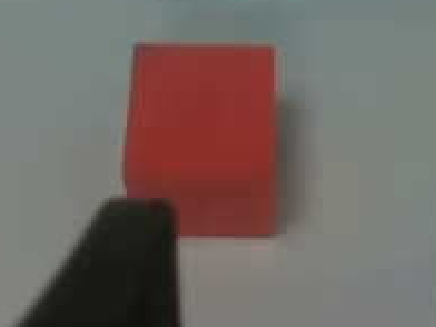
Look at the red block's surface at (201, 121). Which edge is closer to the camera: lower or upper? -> Lower
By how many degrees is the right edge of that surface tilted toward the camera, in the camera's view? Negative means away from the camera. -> 3
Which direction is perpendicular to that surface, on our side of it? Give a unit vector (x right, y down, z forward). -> x=-0.03, y=-0.42, z=-0.91
